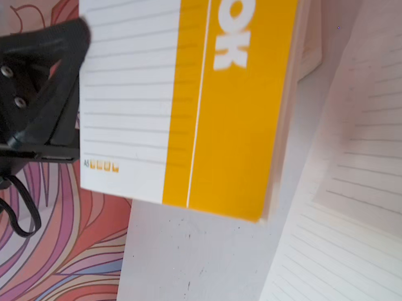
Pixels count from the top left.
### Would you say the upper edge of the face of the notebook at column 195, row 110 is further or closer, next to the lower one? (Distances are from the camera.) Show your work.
Normal (right, down, forward): (-0.53, -0.12, -0.84)
Result: Further

